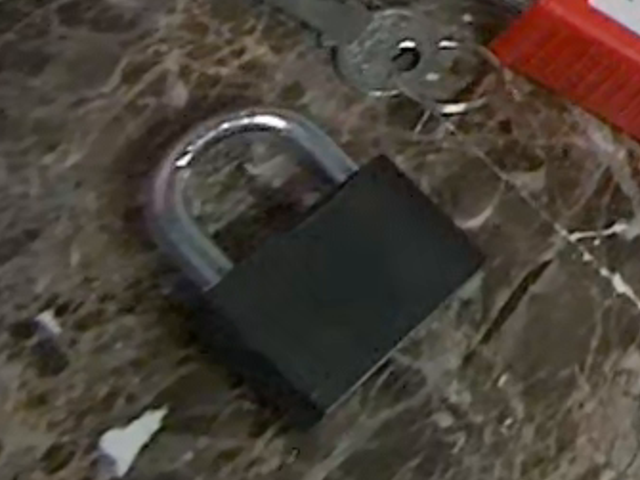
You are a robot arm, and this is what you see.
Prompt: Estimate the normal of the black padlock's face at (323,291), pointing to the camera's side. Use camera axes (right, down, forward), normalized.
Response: (0.36, -0.35, -0.87)

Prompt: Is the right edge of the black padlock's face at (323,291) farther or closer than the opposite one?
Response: farther

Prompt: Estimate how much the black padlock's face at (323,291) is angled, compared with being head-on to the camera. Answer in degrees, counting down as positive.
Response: -21

